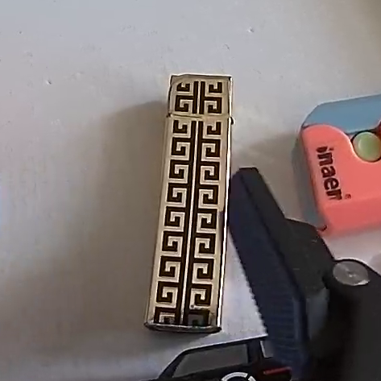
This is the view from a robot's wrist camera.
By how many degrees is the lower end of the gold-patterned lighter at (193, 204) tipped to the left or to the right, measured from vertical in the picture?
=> left by 5°
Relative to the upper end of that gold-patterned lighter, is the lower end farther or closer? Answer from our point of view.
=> closer
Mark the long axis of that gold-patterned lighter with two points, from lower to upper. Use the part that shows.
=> (179, 333) and (202, 74)
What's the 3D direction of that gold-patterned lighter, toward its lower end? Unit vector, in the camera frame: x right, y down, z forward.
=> x=-0.07, y=0.95, z=-0.32
